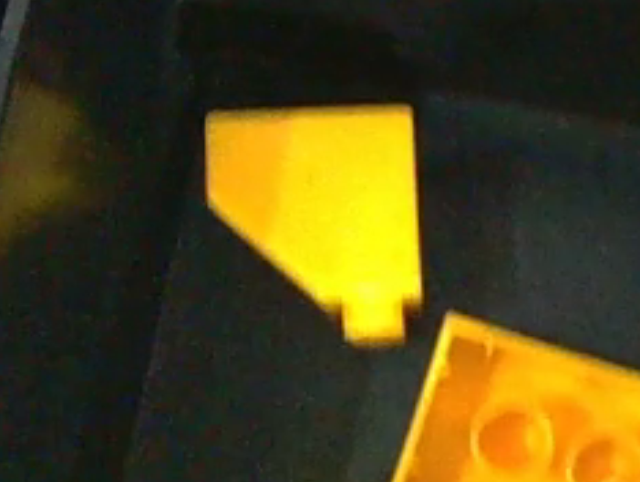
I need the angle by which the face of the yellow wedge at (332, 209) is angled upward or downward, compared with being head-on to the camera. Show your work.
Normal (right, down, forward): x=-0.09, y=-0.11, z=-0.99
Result: 8 deg upward
